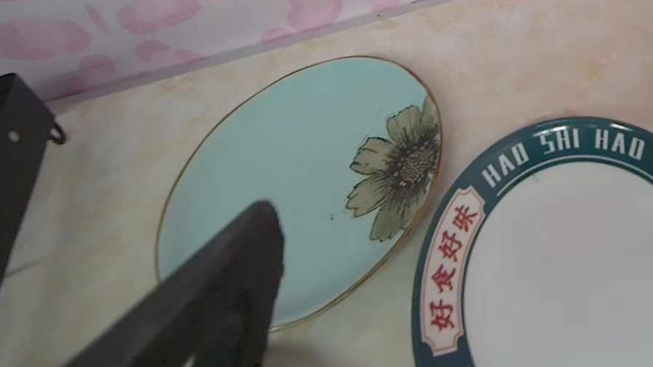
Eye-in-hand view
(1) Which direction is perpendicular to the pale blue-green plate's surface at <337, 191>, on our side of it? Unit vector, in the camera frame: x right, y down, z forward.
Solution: (-0.43, -0.51, -0.74)
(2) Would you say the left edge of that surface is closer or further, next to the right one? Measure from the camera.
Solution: Further.
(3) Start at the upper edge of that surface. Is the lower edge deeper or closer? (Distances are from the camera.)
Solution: Closer.
